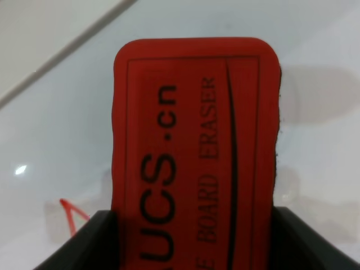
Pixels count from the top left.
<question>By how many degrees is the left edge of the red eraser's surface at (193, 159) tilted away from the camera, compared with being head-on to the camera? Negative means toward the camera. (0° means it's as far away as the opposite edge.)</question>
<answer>6</answer>
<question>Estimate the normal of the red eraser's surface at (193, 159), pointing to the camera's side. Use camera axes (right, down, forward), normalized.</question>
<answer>(-0.14, 0.05, -0.99)</answer>
